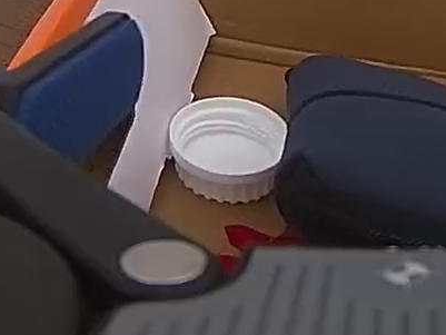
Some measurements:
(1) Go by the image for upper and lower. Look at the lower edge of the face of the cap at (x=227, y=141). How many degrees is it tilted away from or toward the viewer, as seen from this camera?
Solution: Toward the viewer by 49 degrees.
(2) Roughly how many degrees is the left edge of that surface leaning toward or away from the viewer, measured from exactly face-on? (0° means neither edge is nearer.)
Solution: Toward the viewer by 2 degrees.
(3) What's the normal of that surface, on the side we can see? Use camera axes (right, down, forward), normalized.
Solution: [0.01, -0.73, -0.68]
